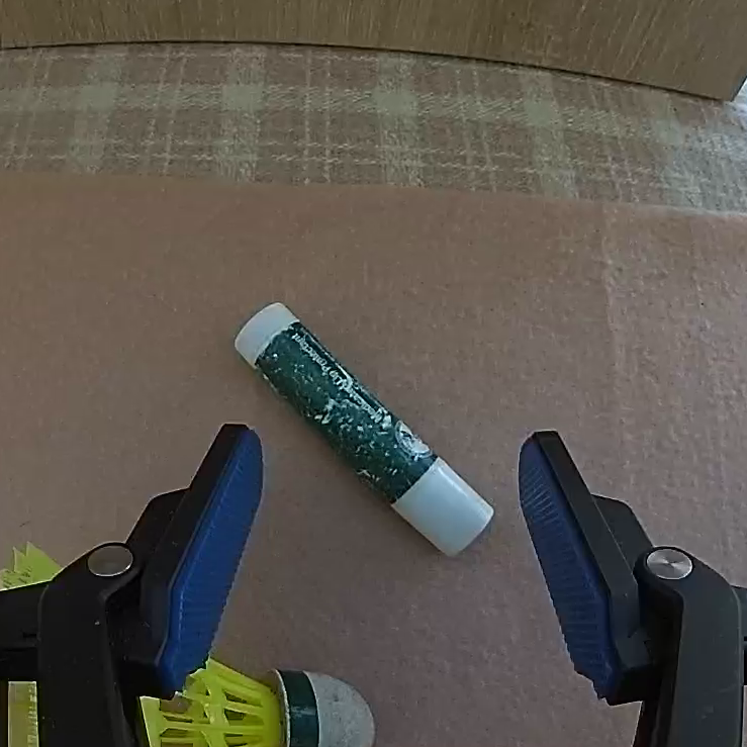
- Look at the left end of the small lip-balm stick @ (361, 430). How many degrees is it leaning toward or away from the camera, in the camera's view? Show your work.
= Ends: left (251, 317); right (475, 538)
Axis, right to left (right, down, forward): x=-0.71, y=-0.70, z=0.09
Result: away by 2 degrees
